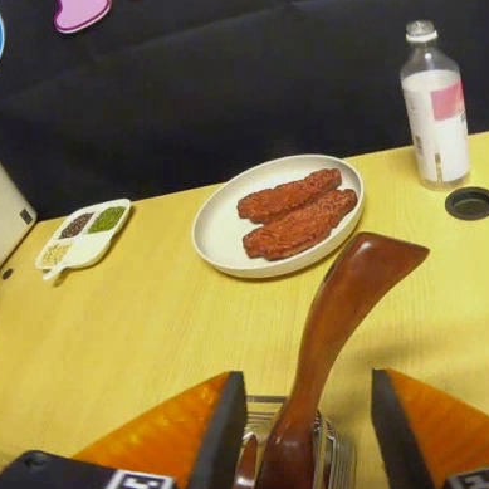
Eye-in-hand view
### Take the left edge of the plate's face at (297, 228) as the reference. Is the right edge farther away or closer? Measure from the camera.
Closer.

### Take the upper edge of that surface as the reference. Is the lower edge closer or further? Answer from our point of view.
Closer.

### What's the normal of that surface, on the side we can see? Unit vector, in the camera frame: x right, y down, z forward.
[-0.48, -0.65, -0.59]

